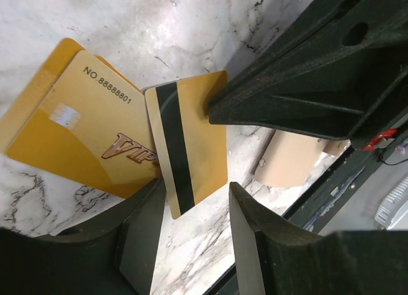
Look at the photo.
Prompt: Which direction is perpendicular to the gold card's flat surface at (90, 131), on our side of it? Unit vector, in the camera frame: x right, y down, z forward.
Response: (0.57, 0.43, -0.70)

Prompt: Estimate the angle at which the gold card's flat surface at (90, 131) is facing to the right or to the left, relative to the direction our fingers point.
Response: 36° right

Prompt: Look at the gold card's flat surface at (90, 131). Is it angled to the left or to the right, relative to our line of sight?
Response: right

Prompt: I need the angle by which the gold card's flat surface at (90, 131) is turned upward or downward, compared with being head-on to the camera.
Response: 23° down

